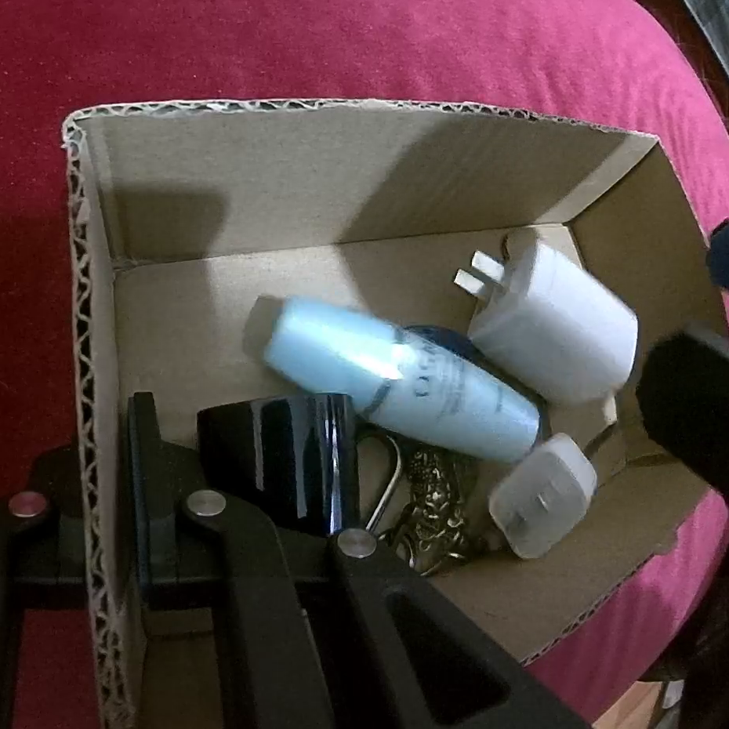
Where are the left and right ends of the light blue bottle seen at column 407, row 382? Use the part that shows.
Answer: column 276, row 322 and column 533, row 444
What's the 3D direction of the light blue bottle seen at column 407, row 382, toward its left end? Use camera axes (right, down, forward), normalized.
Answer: (-0.87, -0.40, -0.30)
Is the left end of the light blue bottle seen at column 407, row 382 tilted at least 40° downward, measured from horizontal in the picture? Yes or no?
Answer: No.
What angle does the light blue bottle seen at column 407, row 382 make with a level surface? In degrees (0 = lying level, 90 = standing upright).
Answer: 0°.
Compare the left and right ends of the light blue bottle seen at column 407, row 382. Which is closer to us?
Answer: The left end.
